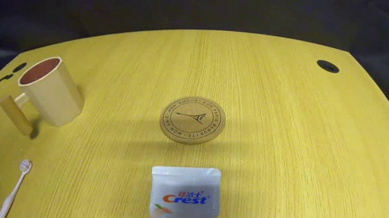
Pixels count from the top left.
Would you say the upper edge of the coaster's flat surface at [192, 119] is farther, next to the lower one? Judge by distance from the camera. Yep
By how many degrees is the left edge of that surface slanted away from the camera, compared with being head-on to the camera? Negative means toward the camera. 4
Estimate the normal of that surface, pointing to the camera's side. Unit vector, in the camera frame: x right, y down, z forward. (-0.04, -0.70, -0.71)
